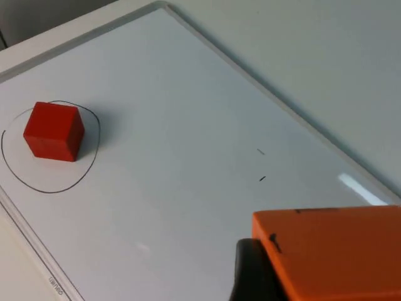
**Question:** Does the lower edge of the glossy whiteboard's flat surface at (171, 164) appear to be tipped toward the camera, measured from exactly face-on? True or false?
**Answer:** true

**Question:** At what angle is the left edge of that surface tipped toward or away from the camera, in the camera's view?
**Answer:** toward by 2 deg

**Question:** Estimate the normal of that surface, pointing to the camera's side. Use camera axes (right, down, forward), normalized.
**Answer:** [0.09, -0.55, -0.83]

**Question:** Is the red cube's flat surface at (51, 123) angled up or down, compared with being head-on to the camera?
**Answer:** up

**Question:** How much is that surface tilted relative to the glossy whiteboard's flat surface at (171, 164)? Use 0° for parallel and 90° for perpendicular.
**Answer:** 4 deg

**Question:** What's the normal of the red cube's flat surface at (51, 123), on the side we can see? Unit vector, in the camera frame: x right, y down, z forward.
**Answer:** [0.12, -0.49, -0.87]

